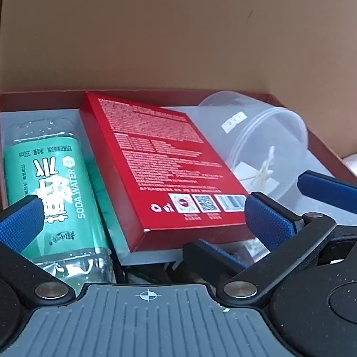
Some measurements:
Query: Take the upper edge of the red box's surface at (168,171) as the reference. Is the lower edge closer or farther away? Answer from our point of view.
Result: Closer
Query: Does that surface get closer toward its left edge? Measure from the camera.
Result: Yes
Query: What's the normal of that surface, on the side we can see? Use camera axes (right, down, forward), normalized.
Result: x=0.42, y=-0.72, z=-0.55
